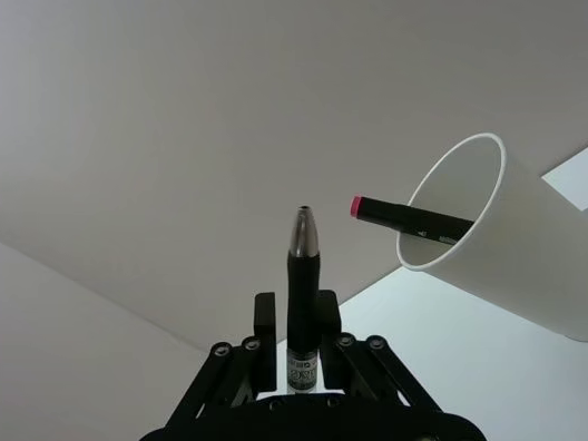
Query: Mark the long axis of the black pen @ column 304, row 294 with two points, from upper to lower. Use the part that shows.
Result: column 303, row 206 and column 304, row 391
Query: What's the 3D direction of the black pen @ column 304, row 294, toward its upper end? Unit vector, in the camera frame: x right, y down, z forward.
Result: (-0.01, -0.96, -0.29)
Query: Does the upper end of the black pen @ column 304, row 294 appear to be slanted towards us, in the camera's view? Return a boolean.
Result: true
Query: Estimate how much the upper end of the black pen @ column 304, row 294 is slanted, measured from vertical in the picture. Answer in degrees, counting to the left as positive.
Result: 0
